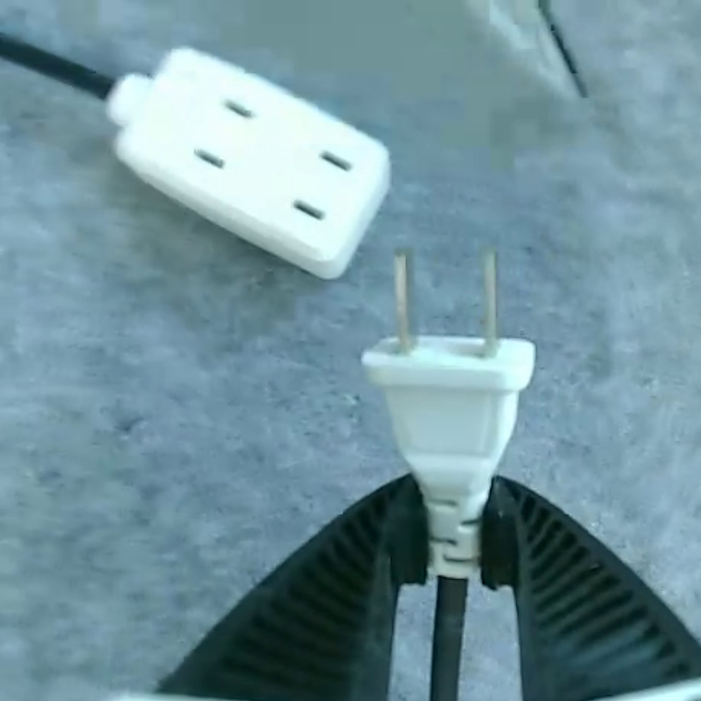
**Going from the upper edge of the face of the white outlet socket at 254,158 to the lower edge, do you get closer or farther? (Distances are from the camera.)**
closer

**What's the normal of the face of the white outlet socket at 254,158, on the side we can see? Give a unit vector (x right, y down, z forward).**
(-0.04, -0.15, -0.99)

